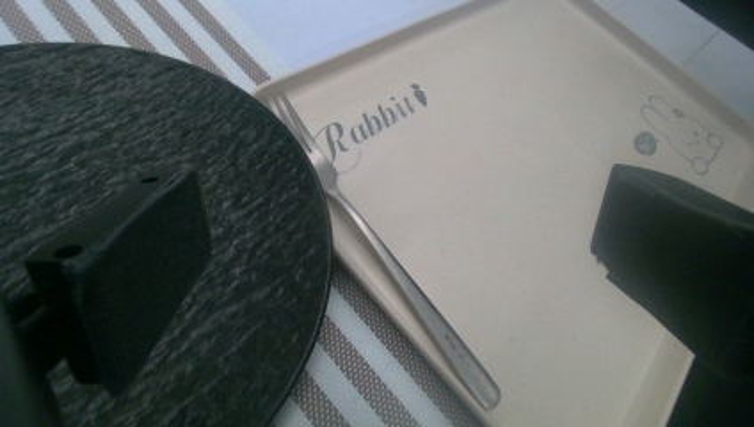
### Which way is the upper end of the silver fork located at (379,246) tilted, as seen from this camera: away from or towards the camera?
Away from the camera.

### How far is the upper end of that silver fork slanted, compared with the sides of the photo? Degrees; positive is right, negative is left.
-35

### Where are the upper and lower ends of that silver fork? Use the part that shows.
(272,96) and (493,407)

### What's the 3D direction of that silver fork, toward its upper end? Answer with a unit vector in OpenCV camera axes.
x=-0.57, y=-0.78, z=0.27

